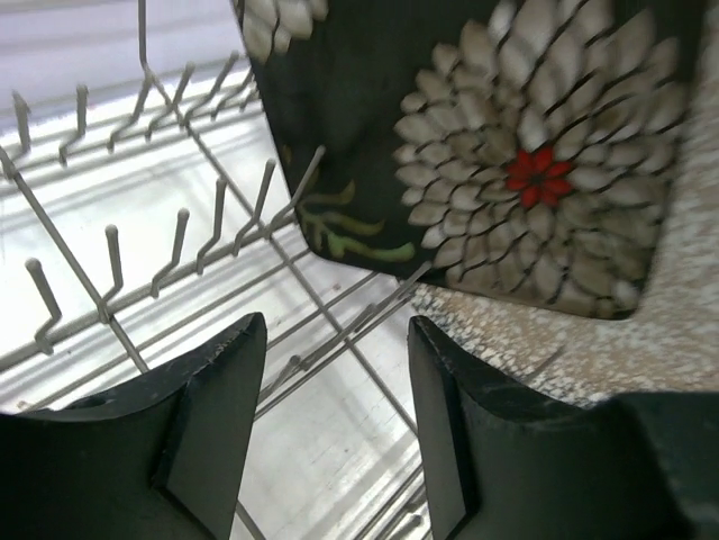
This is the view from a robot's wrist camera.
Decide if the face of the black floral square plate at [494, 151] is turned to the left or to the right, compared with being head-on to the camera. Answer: Left
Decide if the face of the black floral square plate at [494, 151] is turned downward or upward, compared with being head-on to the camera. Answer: Down
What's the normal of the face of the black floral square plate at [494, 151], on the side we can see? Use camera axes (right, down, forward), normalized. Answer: x=-0.46, y=0.61, z=-0.64
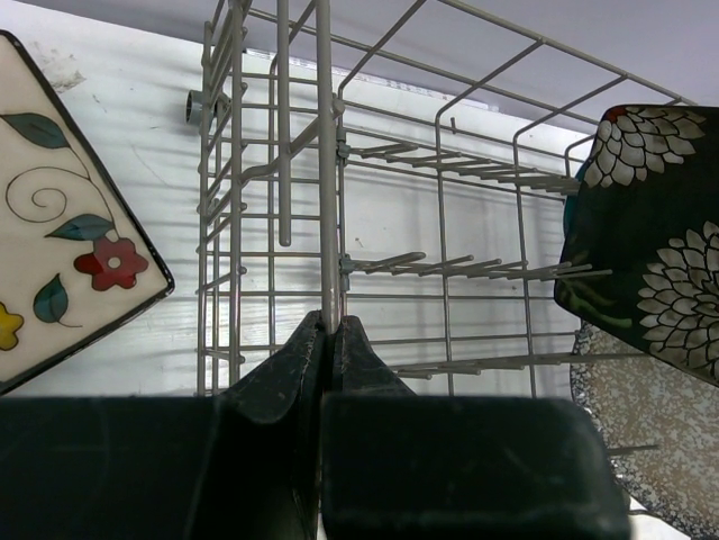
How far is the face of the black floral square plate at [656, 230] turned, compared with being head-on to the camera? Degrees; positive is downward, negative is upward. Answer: 1
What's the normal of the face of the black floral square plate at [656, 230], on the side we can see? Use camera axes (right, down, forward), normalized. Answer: x=-0.82, y=0.07, z=-0.57
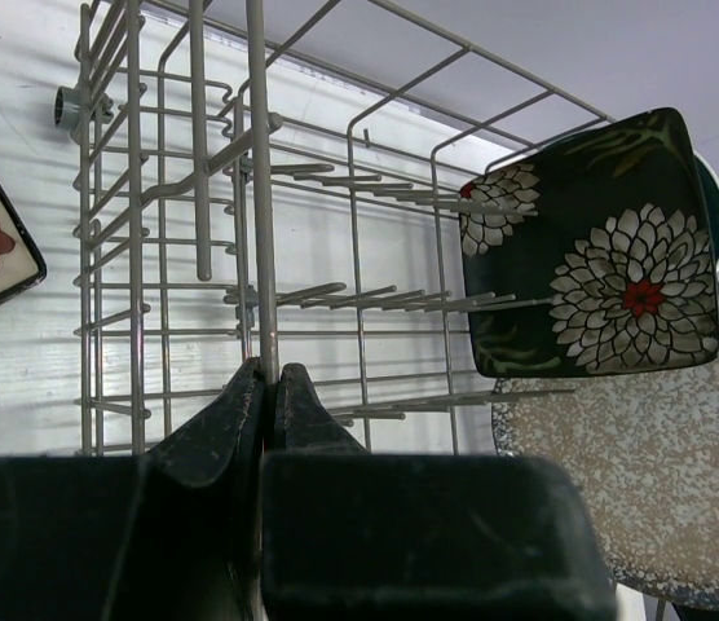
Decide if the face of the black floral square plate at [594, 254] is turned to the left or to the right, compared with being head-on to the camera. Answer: Left
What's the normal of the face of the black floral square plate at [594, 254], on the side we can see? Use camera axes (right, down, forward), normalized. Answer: x=-0.69, y=-0.01, z=-0.72
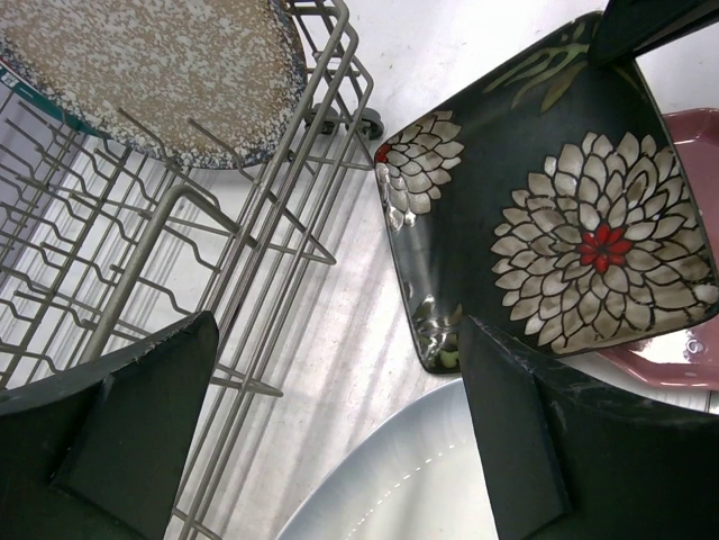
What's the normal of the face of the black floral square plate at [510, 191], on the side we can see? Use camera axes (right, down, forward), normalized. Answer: x=-0.63, y=0.02, z=-0.78
